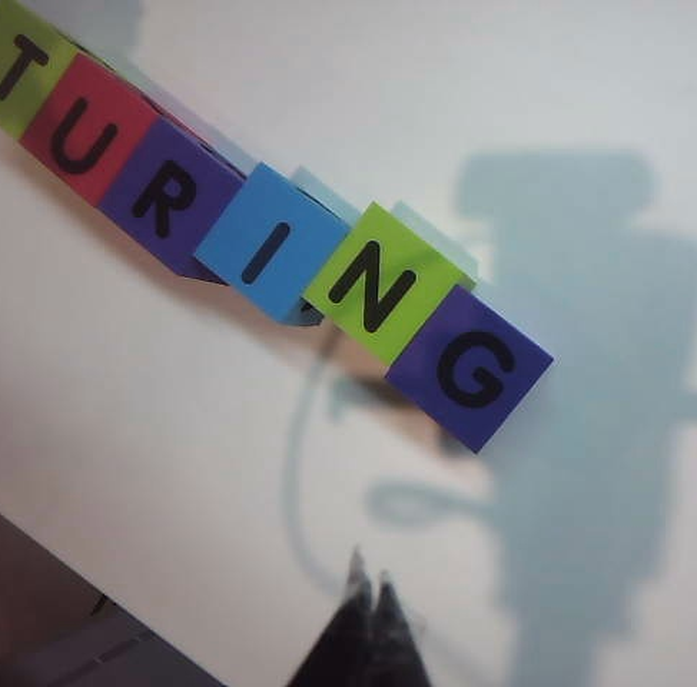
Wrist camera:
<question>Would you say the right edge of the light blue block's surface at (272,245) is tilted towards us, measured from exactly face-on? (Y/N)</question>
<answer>Y</answer>
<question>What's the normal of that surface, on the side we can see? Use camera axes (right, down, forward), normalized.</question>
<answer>[-0.31, 0.00, -0.95]</answer>
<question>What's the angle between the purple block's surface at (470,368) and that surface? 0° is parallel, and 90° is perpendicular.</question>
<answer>1 degree</answer>
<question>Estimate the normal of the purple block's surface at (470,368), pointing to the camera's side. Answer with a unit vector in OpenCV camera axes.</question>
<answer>[-0.30, 0.02, -0.95]</answer>
